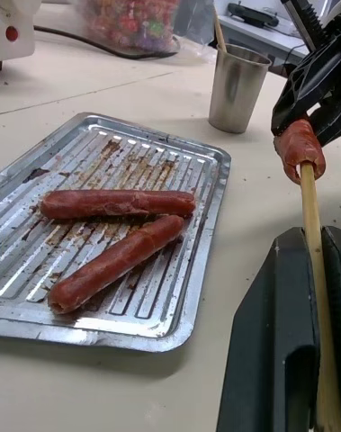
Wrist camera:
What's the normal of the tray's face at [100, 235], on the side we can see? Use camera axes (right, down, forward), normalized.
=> x=0.11, y=-0.79, z=-0.61
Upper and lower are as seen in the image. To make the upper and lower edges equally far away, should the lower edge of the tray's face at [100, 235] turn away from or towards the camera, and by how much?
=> turn it 49° away from the camera
